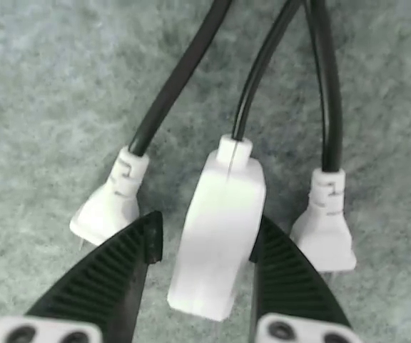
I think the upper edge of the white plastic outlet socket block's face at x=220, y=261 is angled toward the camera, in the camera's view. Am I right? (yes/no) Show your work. Normal (right, down, forward): x=-0.03, y=0.25, z=-0.97
Result: Yes
